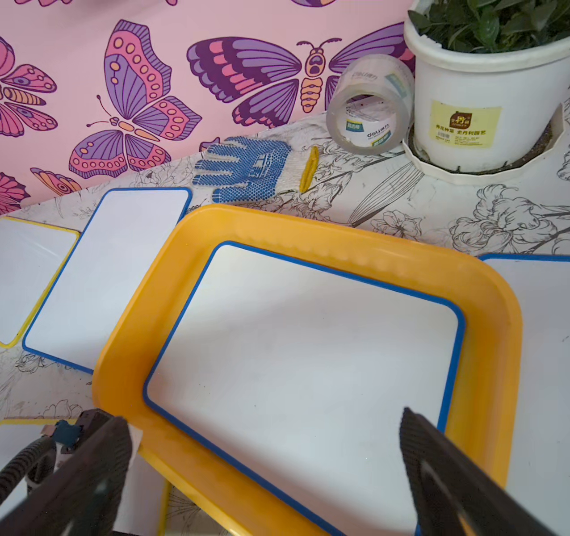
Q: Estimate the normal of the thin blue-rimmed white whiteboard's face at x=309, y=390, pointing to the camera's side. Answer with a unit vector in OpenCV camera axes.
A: (-0.27, -0.47, -0.84)
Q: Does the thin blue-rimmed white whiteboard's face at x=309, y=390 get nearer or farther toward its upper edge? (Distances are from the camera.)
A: farther
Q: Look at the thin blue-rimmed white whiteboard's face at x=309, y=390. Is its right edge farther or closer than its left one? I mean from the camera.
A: closer
